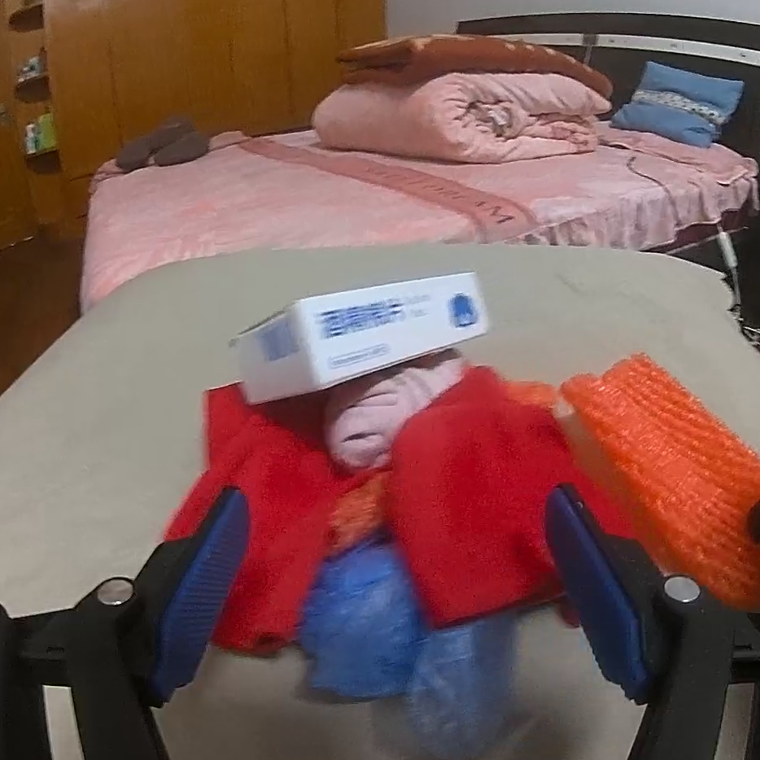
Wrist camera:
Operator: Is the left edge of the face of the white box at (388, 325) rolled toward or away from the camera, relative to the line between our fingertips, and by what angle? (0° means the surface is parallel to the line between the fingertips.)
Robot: toward the camera by 40 deg
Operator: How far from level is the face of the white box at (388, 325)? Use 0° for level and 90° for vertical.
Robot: 58 deg
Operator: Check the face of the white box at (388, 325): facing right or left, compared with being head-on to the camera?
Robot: right
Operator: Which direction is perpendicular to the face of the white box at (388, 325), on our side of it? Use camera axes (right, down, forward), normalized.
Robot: x=0.63, y=-0.17, z=-0.75
